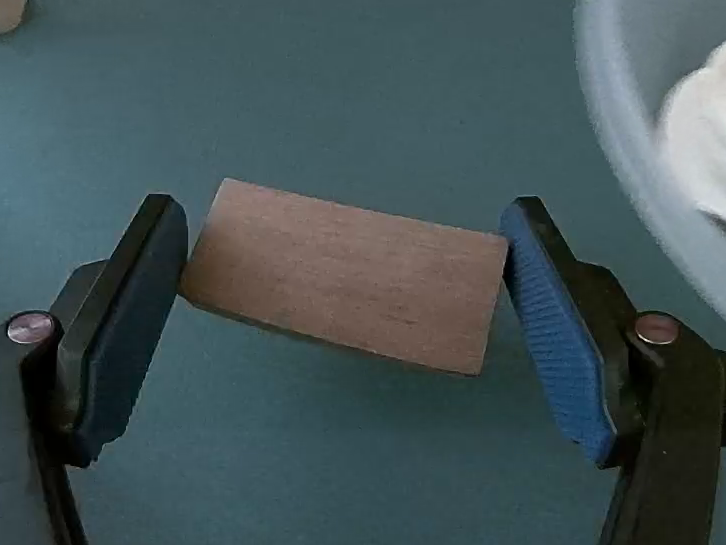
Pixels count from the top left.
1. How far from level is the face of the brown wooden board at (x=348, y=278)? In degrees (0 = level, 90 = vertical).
13 deg
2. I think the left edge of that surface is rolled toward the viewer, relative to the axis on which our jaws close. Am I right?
no
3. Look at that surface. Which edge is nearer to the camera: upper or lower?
lower
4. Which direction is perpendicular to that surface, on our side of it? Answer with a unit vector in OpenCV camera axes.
(-0.11, -0.22, -0.97)
